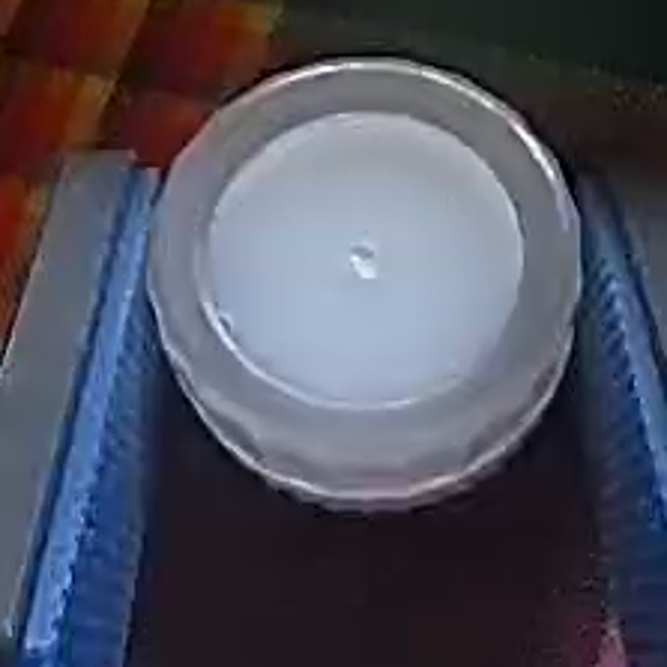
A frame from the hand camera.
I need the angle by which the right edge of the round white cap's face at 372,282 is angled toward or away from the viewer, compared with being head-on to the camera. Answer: toward by 6 deg
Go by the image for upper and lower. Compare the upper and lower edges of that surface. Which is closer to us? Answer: lower
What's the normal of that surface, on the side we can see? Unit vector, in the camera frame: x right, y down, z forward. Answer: [-0.12, -0.26, -0.96]
